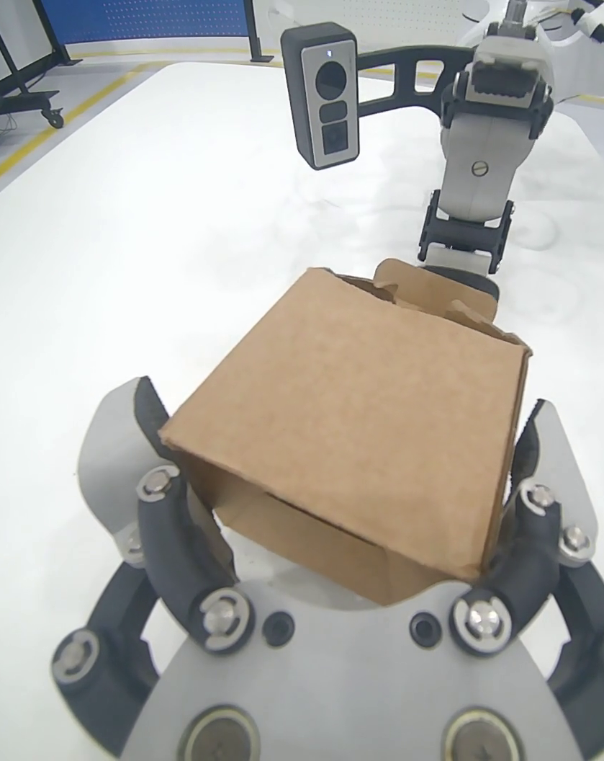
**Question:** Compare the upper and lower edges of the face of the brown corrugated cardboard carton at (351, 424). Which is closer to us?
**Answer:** the lower edge

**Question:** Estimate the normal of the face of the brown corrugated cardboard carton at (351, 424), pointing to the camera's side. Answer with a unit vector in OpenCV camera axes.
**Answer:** [-0.07, -0.50, -0.86]

